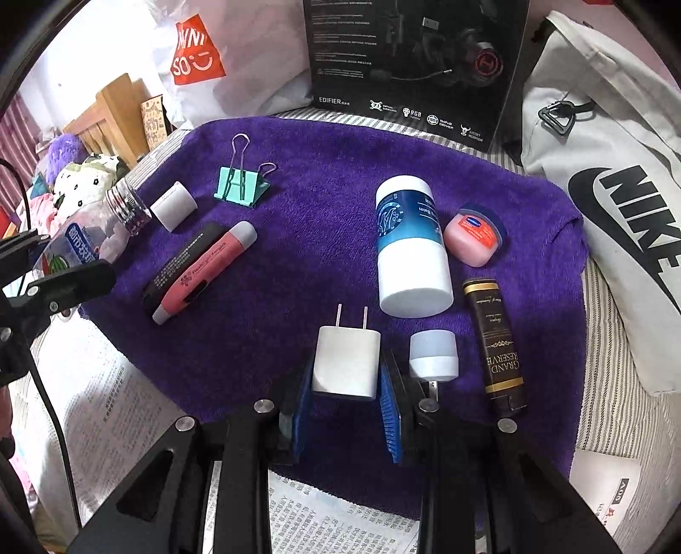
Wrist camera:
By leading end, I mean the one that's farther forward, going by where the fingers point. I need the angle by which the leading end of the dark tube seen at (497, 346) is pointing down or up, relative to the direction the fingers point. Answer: Up by 48 degrees
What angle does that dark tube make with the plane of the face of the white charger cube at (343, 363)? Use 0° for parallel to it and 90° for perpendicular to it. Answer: 1 degree
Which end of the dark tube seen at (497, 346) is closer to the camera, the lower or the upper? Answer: Lower
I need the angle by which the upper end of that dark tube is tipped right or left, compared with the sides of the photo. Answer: Left by 11 degrees
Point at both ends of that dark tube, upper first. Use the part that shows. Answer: (480, 275) and (508, 417)
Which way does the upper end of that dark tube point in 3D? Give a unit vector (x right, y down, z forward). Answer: [-0.03, -0.87, 0.50]
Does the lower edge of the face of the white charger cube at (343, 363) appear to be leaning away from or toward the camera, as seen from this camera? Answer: Toward
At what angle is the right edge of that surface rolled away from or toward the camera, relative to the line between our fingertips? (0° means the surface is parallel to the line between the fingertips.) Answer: Toward by 1 degree
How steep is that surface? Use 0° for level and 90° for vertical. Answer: 1 degree
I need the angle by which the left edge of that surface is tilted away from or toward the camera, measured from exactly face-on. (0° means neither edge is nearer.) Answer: Away by 2 degrees
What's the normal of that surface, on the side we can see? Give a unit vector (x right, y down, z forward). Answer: [-0.04, -0.51, -0.86]
